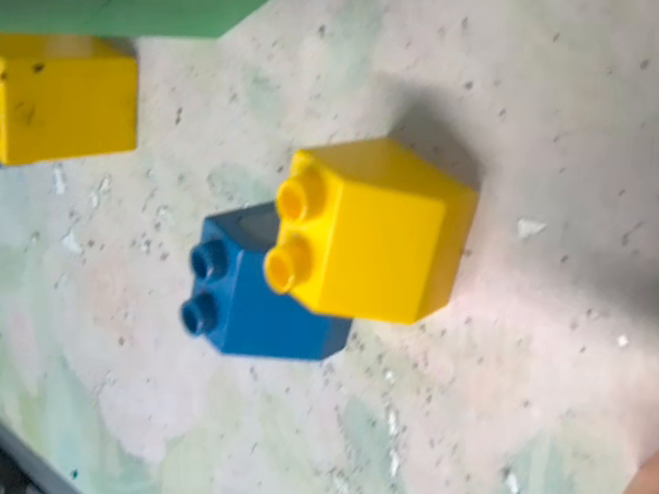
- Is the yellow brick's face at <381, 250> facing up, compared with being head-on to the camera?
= No
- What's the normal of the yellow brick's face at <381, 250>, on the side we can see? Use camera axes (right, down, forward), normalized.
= (-0.01, 0.50, -0.87)
